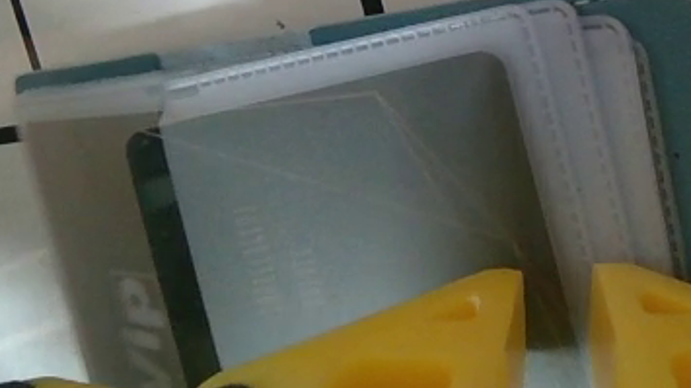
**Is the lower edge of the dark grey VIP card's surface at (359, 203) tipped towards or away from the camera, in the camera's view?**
Away

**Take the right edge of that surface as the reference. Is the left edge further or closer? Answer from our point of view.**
Further

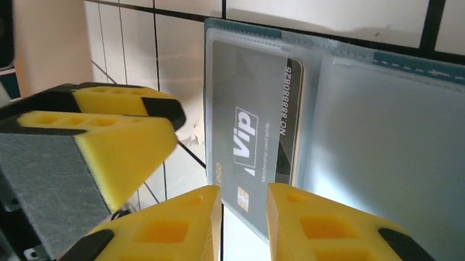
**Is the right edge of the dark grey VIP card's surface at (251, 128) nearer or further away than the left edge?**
Nearer

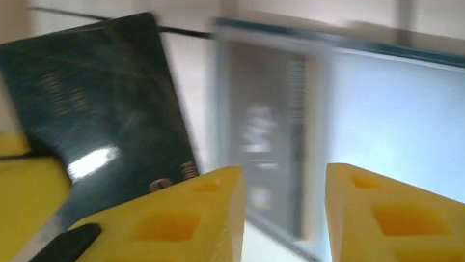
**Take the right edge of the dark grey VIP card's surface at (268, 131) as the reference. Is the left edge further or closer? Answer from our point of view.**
Further

